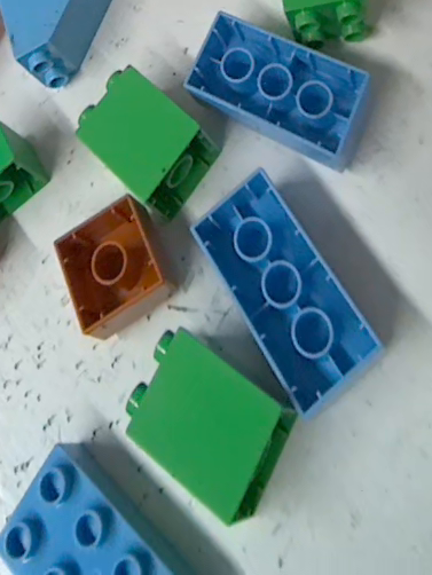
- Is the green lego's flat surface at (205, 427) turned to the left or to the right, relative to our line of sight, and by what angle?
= Left by 15 deg.
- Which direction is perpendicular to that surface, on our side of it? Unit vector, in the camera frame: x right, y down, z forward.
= x=-0.24, y=-0.14, z=-0.96
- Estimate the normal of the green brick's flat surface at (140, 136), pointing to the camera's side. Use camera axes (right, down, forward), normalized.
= x=-0.25, y=-0.15, z=-0.96
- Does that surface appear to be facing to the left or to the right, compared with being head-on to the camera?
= Left.
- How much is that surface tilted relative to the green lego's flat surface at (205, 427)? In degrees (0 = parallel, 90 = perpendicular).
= 1 deg.
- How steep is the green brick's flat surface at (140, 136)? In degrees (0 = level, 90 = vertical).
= 1 deg.
